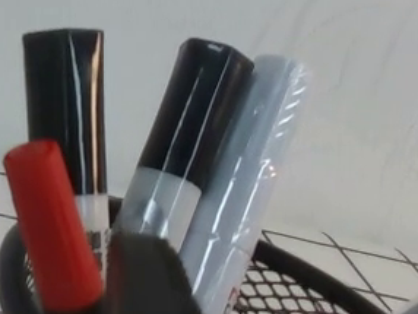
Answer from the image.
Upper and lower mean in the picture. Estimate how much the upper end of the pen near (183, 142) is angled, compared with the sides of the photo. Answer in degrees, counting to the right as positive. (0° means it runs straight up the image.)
22
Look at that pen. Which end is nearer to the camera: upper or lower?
lower
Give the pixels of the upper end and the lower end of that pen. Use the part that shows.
(223, 44) and (144, 238)
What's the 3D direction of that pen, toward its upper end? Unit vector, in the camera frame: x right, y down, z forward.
[0.36, -0.92, 0.17]
